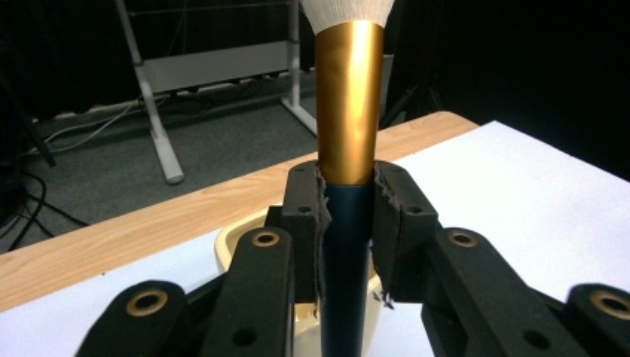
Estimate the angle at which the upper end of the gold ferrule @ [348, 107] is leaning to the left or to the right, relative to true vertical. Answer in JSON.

{"direction": "left", "degrees": 5}

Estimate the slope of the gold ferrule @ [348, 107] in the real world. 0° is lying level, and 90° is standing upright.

67 degrees

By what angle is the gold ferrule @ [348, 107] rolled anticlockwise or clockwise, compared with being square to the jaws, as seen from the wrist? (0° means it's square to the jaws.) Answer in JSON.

{"direction": "none", "degrees": 0}

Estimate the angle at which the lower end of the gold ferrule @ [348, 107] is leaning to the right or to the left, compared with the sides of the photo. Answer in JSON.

{"direction": "left", "degrees": 1}

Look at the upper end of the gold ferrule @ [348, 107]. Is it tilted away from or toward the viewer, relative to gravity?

away

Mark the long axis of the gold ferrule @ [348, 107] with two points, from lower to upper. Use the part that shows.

[346, 184] and [349, 21]

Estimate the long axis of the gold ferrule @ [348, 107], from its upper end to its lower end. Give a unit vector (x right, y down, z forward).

x=0.01, y=0.97, z=0.26

